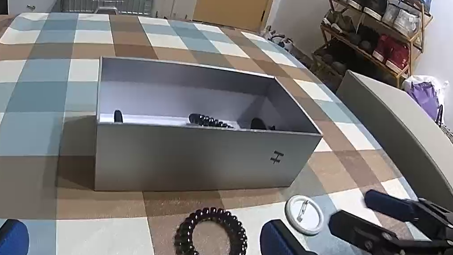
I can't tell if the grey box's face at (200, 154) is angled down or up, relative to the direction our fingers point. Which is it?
down

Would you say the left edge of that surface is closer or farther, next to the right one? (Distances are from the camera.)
closer

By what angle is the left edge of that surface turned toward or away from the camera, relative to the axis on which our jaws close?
6° toward the camera

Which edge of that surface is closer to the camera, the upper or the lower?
the upper edge

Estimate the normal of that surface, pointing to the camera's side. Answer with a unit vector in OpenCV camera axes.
x=0.33, y=0.63, z=-0.71

